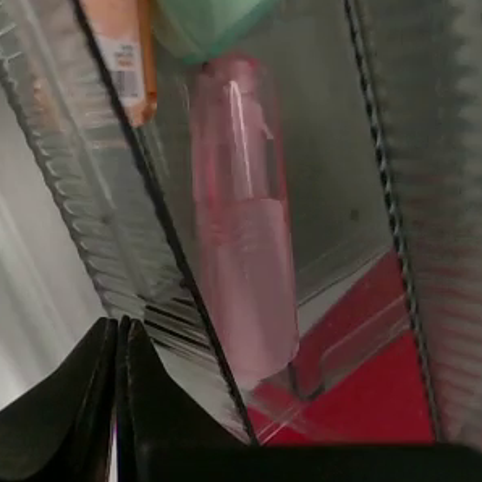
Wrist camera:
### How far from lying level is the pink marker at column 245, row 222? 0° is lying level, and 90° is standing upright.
3 degrees

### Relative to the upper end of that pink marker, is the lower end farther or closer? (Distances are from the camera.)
Farther

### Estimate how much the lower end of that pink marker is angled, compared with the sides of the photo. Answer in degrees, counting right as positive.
6

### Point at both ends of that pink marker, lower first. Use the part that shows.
column 262, row 386 and column 228, row 55

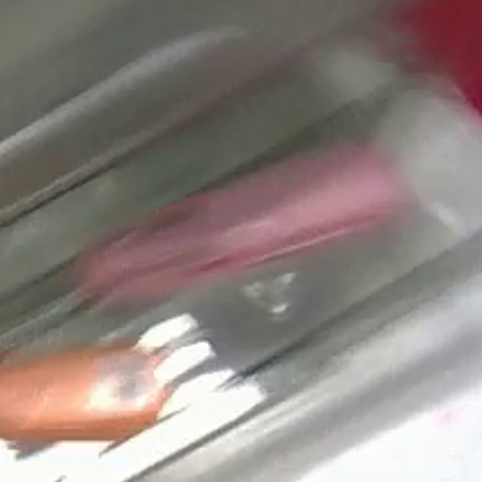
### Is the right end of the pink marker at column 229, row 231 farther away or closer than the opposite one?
Farther away

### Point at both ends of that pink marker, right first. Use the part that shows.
column 404, row 168 and column 81, row 285

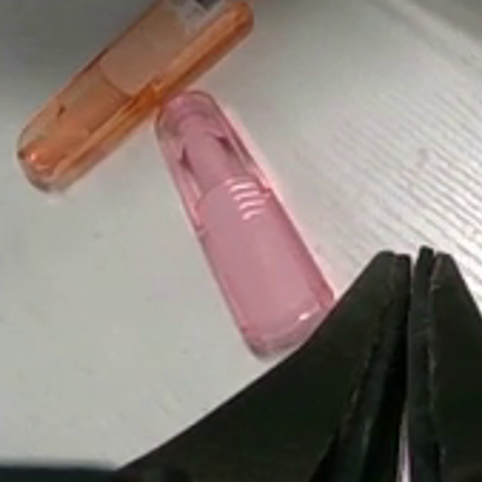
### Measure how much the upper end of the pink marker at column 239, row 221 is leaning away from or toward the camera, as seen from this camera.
Away by 29 degrees

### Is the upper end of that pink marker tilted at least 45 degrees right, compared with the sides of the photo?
No

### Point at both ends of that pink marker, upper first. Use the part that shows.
column 178, row 96 and column 299, row 344

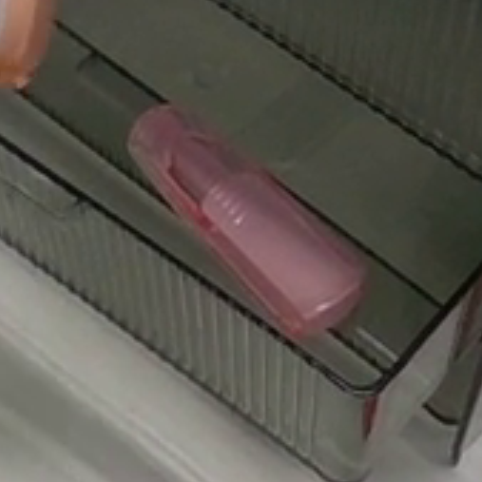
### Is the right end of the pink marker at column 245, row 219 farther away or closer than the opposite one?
Closer

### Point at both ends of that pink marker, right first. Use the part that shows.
column 347, row 317 and column 140, row 118

